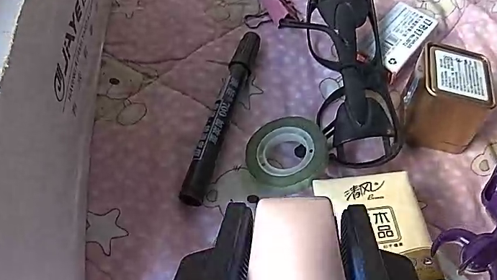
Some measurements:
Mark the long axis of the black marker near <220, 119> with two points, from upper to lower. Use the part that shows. <255, 33> and <187, 205>
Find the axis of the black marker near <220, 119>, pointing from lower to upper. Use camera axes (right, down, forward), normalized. (0.28, -0.80, 0.53)
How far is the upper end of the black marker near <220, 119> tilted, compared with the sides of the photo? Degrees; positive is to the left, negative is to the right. -22
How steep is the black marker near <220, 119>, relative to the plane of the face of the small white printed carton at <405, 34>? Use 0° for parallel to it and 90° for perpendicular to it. 5°.
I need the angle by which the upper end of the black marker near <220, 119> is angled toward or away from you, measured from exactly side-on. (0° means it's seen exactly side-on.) Away from me by 35°.
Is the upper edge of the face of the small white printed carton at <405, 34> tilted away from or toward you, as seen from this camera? Away from me.
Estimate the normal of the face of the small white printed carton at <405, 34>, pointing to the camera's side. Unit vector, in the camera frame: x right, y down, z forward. (-0.10, -0.49, -0.86)
